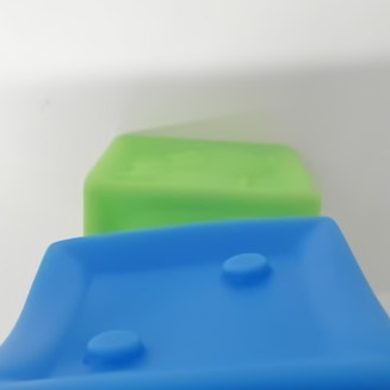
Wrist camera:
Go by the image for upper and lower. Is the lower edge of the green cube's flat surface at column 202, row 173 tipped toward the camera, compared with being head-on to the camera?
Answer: Yep.
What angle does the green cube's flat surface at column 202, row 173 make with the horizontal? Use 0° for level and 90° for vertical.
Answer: 88 deg.
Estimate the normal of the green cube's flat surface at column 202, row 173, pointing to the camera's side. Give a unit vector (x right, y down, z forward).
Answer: [0.05, -0.95, -0.29]
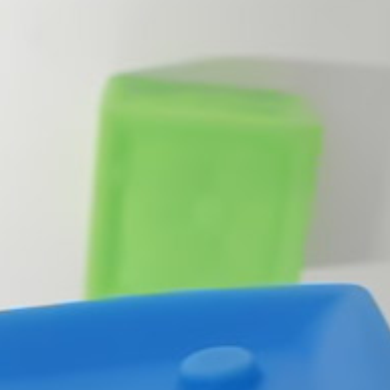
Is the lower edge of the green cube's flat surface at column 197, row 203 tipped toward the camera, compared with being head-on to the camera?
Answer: Nope.
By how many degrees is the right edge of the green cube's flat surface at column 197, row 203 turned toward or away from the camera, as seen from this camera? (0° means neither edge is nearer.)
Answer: 0 deg.
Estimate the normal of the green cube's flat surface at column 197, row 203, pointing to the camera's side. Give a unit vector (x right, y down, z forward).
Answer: [0.00, 0.20, -0.98]
